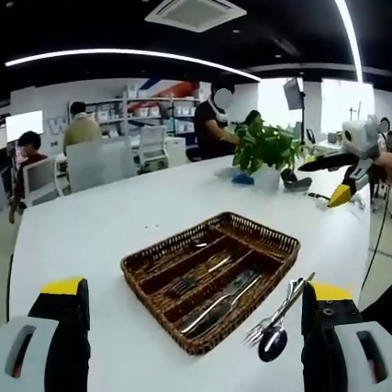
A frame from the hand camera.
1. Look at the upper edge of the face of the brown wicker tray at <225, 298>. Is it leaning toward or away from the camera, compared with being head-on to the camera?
away
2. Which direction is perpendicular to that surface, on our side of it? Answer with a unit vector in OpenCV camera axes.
[-0.03, -0.92, -0.40]
